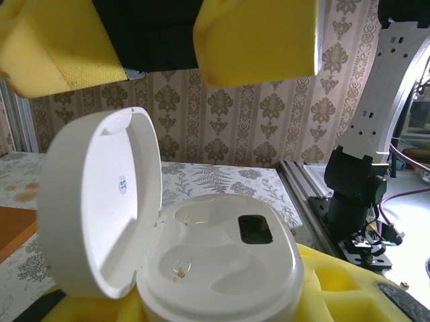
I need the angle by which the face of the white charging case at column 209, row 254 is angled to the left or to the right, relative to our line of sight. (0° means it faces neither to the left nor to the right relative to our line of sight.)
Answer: 6° to the left.
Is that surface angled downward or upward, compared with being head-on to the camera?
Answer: Upward.
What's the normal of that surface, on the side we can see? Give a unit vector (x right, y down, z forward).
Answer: (-0.06, -0.94, -0.33)
